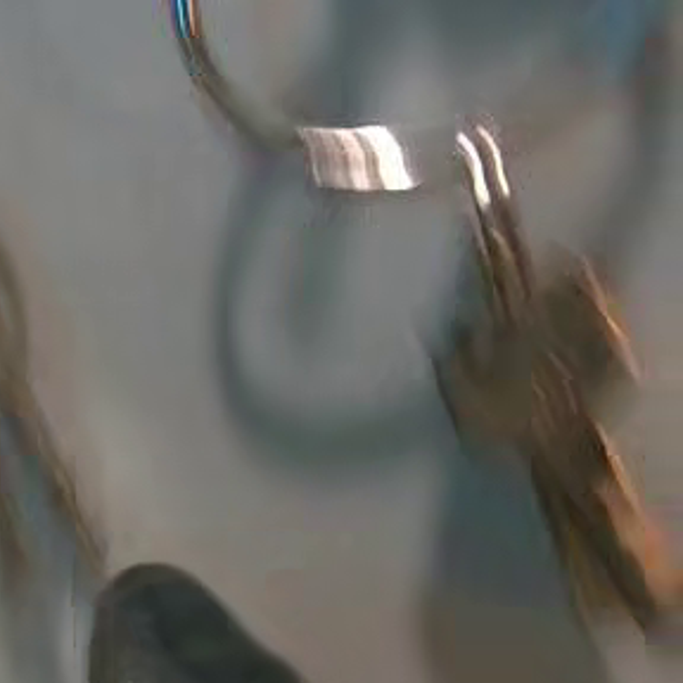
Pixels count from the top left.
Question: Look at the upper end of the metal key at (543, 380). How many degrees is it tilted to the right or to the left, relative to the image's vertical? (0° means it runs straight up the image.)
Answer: To the left by 19 deg.

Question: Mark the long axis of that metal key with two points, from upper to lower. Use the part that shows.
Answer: (457, 136) and (631, 628)

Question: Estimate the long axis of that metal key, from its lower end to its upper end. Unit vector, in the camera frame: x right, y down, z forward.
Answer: x=-0.35, y=-0.94, z=0.01

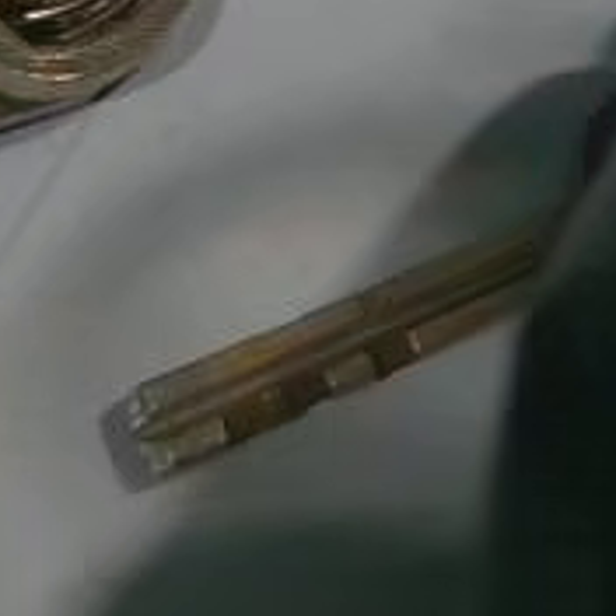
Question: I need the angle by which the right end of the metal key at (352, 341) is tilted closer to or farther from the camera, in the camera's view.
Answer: Farther from the camera by 4 deg.

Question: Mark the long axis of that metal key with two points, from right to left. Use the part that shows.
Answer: (564, 240) and (115, 455)

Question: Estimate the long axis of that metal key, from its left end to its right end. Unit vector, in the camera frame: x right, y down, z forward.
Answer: x=0.92, y=-0.40, z=0.04

